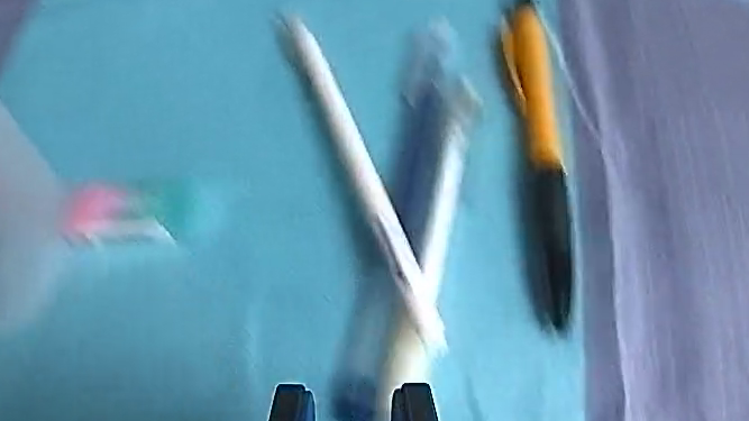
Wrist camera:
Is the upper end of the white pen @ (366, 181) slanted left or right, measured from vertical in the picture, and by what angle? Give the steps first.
Ends: upper (291, 14); lower (439, 348)
Result: Left by 24 degrees
